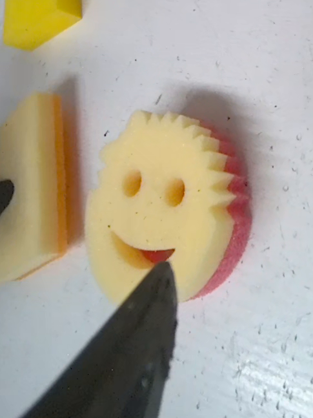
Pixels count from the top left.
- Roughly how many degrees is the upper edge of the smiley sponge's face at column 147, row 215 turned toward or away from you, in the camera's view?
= 1° away from me
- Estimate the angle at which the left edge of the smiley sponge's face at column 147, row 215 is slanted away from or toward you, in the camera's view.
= 45° away from me
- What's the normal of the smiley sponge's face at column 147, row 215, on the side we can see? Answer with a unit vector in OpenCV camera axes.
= x=-0.70, y=-0.02, z=-0.72
